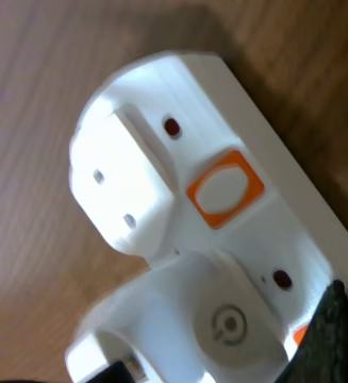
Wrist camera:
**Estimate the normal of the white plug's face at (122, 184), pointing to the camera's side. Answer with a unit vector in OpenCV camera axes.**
(-0.75, 0.30, -0.59)

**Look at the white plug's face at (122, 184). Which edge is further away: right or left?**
left

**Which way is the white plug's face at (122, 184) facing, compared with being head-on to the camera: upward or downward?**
down

